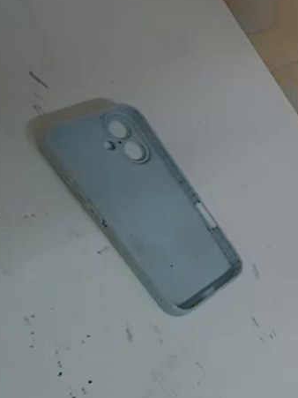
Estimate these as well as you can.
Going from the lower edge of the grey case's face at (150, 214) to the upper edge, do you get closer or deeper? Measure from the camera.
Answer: deeper
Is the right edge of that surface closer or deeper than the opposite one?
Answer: deeper
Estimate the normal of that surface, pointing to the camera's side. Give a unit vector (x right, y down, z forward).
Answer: [0.54, -0.40, -0.74]
